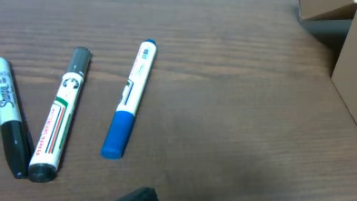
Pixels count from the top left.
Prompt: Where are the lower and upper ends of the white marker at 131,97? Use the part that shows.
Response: 110,158 and 151,39

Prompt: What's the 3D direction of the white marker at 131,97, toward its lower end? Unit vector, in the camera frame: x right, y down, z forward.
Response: [-0.14, 0.76, -0.63]

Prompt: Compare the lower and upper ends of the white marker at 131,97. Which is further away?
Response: Upper.

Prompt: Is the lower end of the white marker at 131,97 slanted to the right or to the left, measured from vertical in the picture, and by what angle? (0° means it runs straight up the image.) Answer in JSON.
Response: {"direction": "left", "degrees": 19}

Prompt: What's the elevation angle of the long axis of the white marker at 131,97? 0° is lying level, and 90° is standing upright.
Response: 2°.

